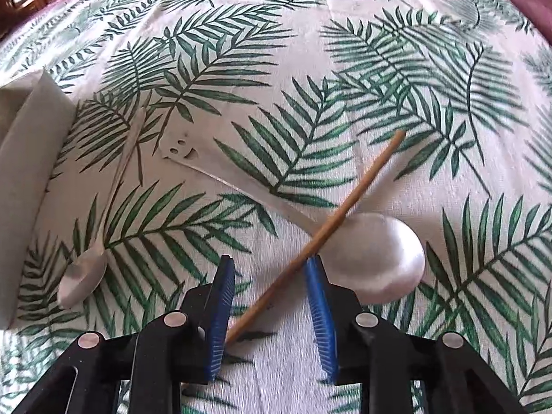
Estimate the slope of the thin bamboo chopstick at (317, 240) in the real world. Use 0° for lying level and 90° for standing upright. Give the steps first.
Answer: Ends: upper (404, 131); lower (223, 341)
Axis, lower to upper (right, down, forward): [0.67, -0.71, 0.21]
Up: [-0.11, -0.40, -0.91]
Result: 1 degree
